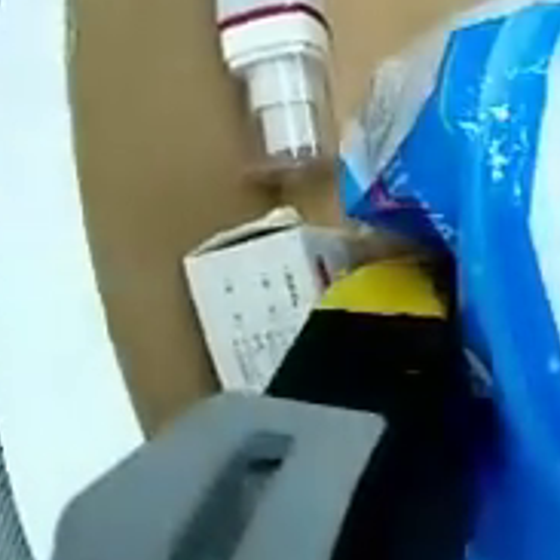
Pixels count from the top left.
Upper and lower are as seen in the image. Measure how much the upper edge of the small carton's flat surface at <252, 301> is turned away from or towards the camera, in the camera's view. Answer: towards the camera by 4 degrees
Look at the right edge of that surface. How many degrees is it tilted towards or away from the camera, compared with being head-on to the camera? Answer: towards the camera by 23 degrees
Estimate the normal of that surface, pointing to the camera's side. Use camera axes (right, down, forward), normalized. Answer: (-0.35, 0.04, -0.94)
